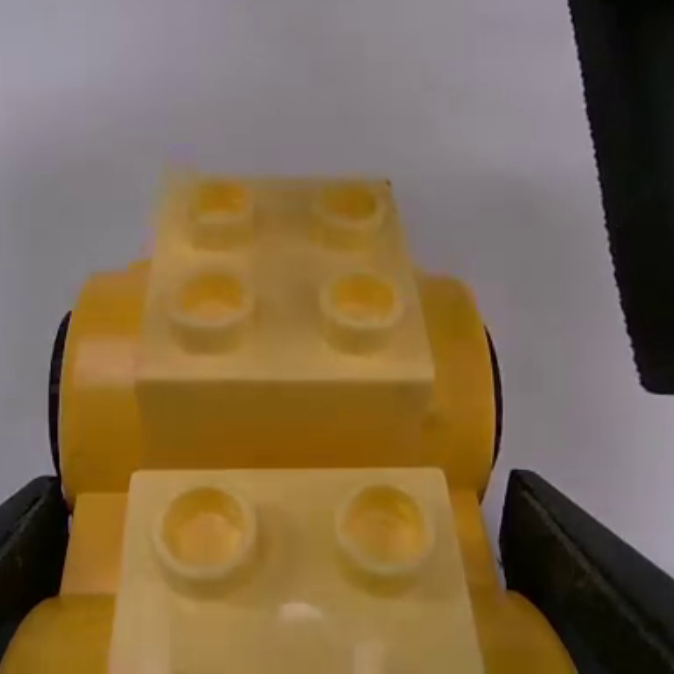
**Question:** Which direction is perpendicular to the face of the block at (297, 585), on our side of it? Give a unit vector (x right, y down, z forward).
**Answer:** (0.06, -0.62, -0.79)

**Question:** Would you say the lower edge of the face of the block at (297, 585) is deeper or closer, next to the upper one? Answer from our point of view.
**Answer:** closer

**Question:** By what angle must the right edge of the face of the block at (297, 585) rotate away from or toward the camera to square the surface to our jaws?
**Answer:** turn it toward the camera by 1 degree

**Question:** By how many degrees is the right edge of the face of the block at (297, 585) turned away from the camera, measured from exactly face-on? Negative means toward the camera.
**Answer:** 1

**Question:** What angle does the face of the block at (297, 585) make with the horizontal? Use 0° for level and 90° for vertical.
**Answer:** 3 degrees

